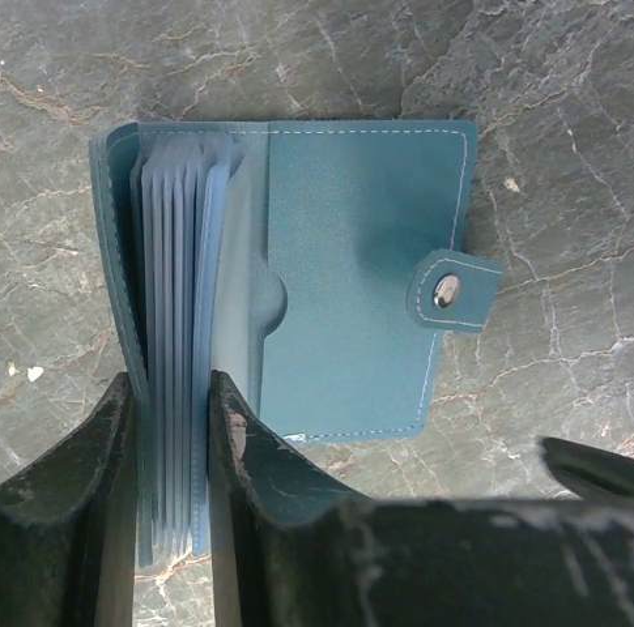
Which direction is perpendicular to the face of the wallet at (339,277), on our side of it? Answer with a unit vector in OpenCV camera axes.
(0.24, 0.36, -0.90)
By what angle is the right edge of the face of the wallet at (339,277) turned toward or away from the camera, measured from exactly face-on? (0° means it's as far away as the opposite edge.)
away by 17°
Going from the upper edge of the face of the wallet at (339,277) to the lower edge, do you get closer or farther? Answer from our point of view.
farther
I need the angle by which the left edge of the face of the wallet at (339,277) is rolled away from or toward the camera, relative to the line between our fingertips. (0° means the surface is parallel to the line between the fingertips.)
toward by 1°
